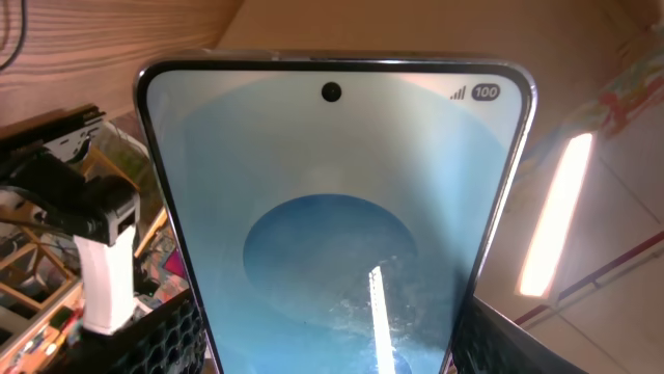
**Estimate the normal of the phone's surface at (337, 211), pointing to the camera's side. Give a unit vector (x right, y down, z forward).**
x=-0.04, y=0.48, z=-0.88

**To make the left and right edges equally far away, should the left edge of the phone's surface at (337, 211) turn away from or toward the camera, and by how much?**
Turn it toward the camera by 2 deg.

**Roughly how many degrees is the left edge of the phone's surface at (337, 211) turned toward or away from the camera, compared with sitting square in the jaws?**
Away from the camera by 2 deg.

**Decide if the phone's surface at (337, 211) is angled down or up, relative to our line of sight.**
Down.

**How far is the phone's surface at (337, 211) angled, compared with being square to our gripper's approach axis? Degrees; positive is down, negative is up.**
3

